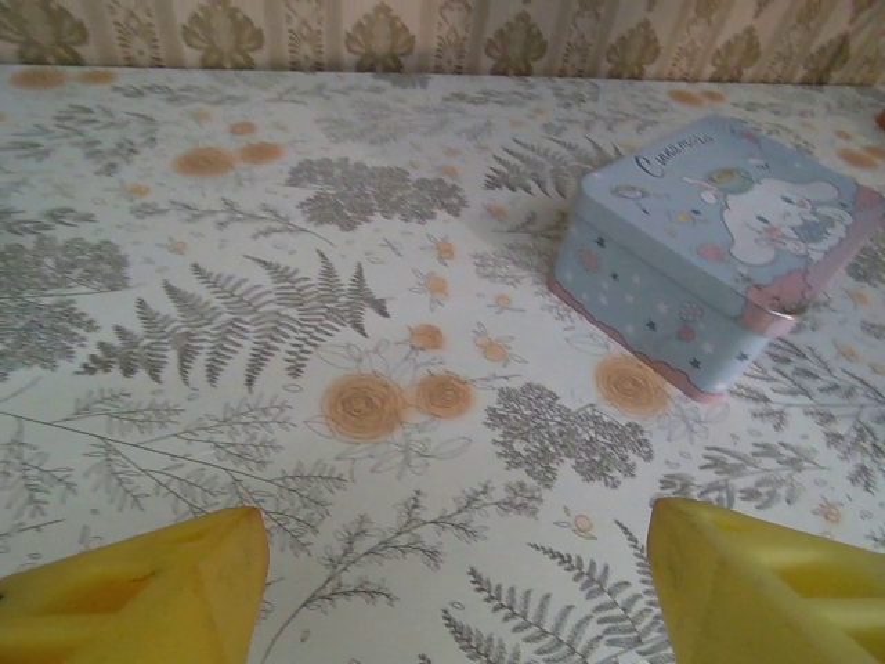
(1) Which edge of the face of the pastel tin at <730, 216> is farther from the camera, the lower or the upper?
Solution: upper
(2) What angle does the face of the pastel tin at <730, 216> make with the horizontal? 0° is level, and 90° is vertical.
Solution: 1 degree
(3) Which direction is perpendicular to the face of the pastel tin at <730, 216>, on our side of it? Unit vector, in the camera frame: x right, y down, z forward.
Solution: [0.13, -0.65, -0.75]
